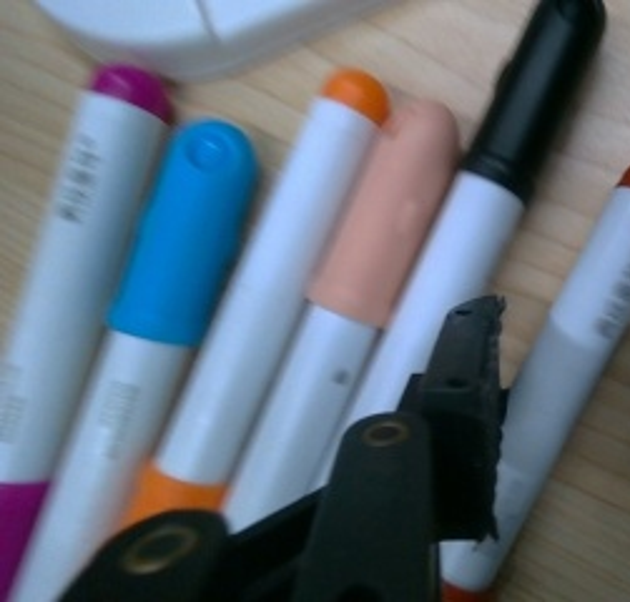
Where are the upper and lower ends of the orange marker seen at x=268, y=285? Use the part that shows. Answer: x=364, y=72 and x=162, y=526
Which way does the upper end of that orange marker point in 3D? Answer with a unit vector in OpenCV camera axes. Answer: (0.38, -0.92, -0.08)
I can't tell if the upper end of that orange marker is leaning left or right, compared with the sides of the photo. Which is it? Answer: Right
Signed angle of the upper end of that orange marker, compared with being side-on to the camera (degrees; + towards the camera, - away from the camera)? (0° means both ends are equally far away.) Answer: 5
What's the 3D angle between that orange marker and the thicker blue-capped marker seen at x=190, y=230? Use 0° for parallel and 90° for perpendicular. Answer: 6 degrees
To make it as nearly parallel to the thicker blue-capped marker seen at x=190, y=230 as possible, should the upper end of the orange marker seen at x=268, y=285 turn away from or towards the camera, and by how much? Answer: Turn it away from the camera by 3 degrees
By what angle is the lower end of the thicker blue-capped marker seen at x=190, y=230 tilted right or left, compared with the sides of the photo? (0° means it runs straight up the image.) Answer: Left by 19 degrees
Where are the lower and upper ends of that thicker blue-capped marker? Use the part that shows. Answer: x=151, y=339 and x=227, y=123
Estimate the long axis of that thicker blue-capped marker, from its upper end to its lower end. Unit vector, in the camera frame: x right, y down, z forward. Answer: (-0.29, 0.96, 0.03)
